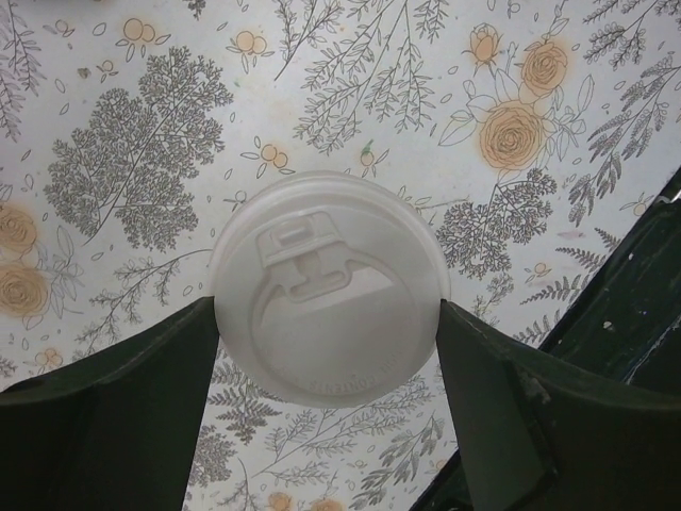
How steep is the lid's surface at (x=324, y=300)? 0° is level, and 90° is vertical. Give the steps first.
Normal (right, down, forward): (0.06, 0.31, -0.95)
Up: (0.07, 0.31, -0.95)
Result: 1 deg

